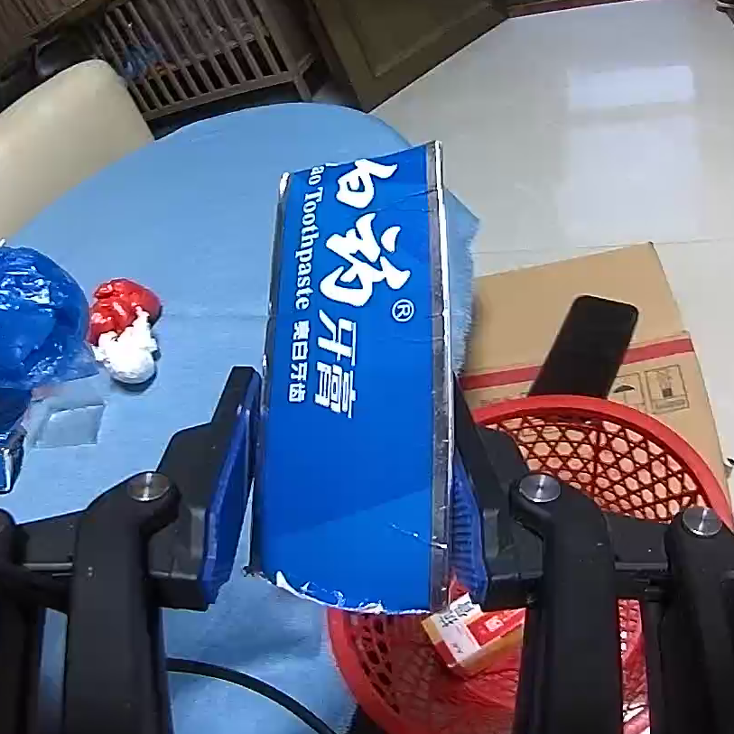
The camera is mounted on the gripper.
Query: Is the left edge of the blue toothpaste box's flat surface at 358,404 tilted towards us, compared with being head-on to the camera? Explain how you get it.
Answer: Normal (right, down, forward): x=-0.23, y=-0.18, z=-0.96
Result: No.
